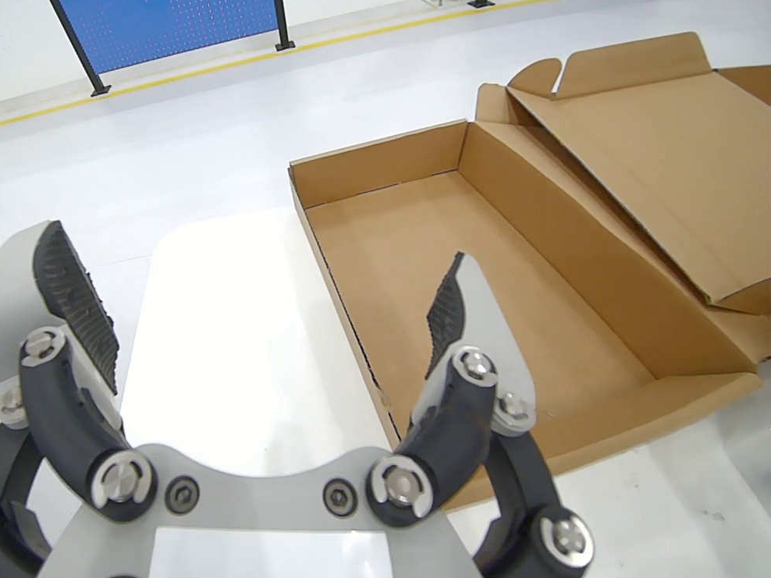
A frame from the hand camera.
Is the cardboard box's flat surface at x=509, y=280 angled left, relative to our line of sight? no
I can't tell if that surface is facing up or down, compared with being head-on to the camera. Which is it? up
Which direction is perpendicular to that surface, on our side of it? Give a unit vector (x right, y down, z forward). [0.11, -0.58, -0.80]
